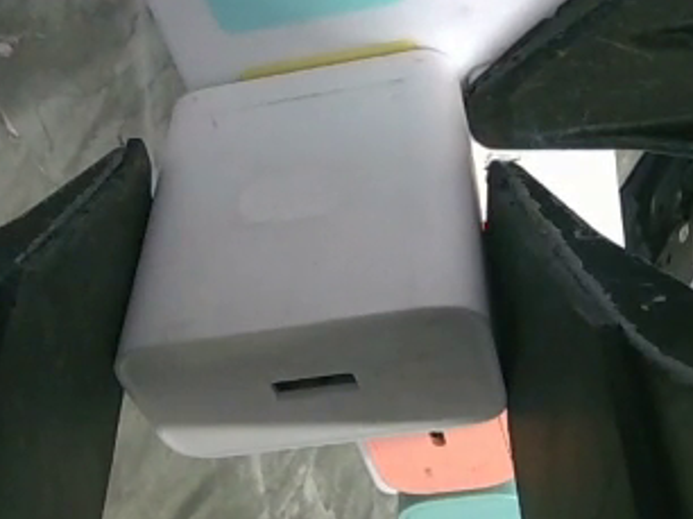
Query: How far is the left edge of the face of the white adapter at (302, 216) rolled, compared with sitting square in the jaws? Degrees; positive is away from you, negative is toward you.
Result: 11
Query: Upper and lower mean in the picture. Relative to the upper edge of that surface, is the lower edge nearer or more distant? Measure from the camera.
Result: Nearer
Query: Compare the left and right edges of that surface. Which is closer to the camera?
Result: The right edge
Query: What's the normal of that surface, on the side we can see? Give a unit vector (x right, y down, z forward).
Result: [-0.19, -0.60, -0.77]
